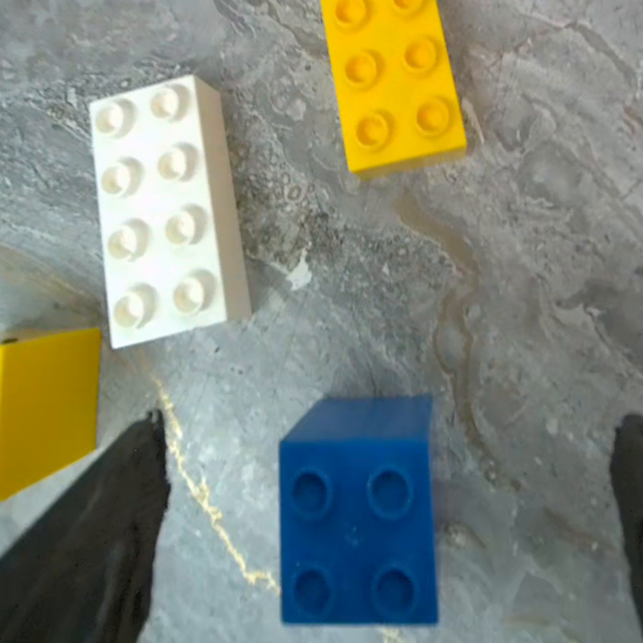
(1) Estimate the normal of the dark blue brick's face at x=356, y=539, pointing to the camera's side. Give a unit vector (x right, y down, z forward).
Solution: x=-0.22, y=0.06, z=-0.97
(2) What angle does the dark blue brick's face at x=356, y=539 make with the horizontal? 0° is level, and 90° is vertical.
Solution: 1 degree
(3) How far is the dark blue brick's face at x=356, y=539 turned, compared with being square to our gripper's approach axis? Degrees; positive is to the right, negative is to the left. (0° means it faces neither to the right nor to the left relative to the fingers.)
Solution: -7
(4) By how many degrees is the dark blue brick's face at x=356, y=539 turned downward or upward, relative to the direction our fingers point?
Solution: Upward by 40 degrees
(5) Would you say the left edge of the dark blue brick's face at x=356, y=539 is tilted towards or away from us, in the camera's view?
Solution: Away from us
